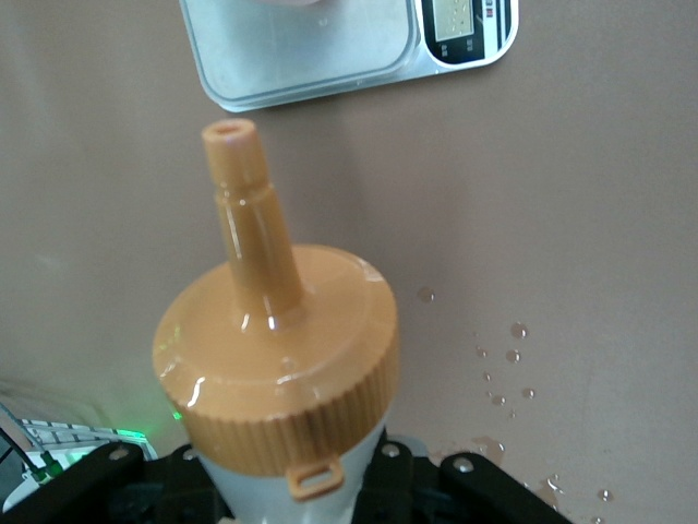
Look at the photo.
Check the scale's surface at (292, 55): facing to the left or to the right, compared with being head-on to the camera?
to the left

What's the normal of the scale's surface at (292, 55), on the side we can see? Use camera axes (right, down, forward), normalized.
[-0.28, 0.39, -0.87]

